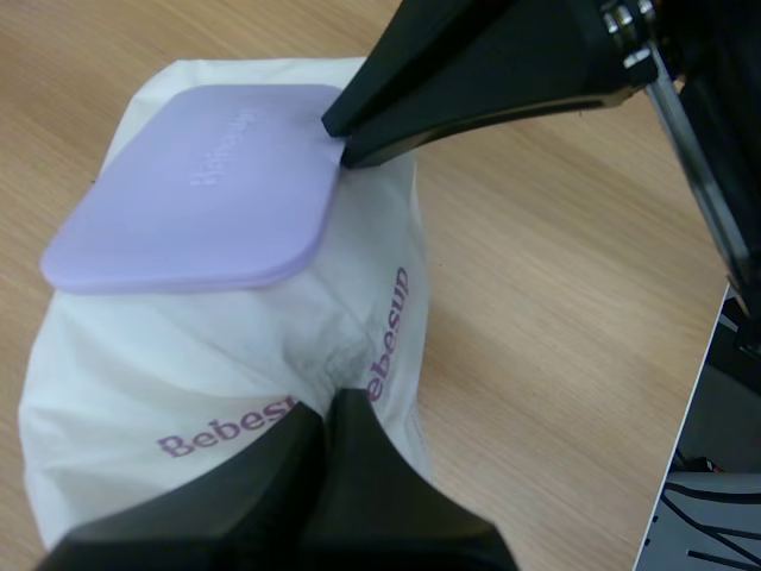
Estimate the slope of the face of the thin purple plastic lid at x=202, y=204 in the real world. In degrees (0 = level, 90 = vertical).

25°

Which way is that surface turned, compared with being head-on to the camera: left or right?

left

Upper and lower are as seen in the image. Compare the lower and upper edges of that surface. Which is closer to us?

the lower edge

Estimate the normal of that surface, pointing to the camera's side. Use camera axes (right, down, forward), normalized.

[-0.08, -0.67, -0.74]

